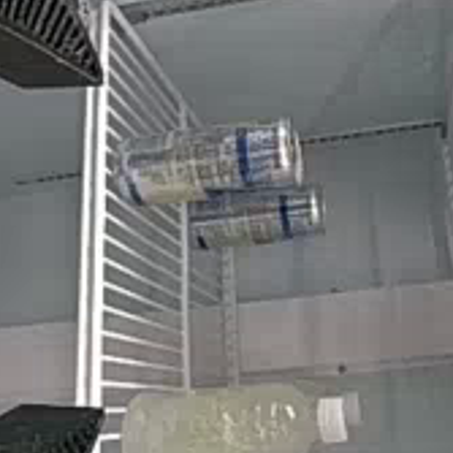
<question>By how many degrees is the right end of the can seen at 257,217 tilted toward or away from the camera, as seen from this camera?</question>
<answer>toward the camera by 13 degrees</answer>
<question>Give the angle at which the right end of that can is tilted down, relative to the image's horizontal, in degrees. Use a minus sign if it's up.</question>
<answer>-8</answer>
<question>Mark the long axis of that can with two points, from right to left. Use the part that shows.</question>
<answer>323,208 and 190,226</answer>
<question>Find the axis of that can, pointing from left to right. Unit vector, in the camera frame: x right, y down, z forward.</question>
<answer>x=0.95, y=-0.13, z=-0.27</answer>
